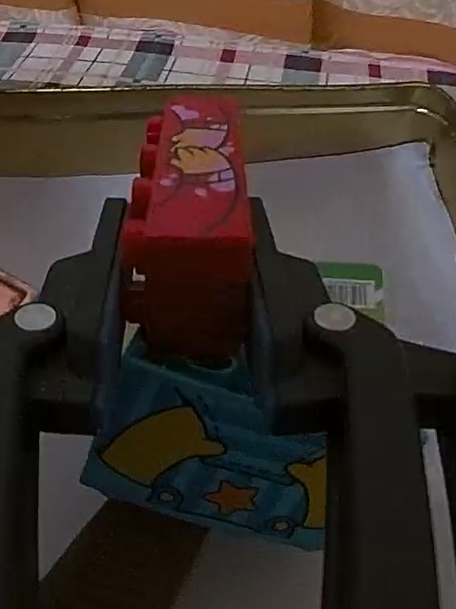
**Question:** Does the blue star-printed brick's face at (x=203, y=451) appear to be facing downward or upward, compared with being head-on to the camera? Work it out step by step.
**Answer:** Normal (right, down, forward): (-0.05, 0.15, -0.99)
Result: Downward

